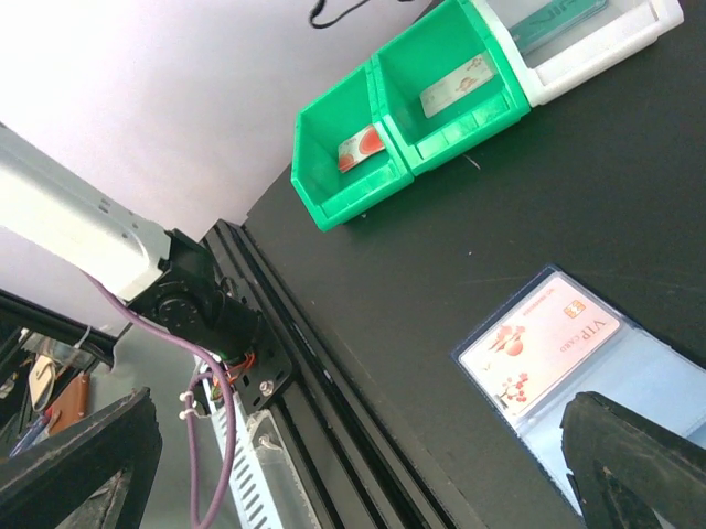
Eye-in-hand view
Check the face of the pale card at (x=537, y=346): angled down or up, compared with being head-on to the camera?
up

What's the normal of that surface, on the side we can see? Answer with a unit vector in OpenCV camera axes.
(-0.59, -0.50, -0.63)

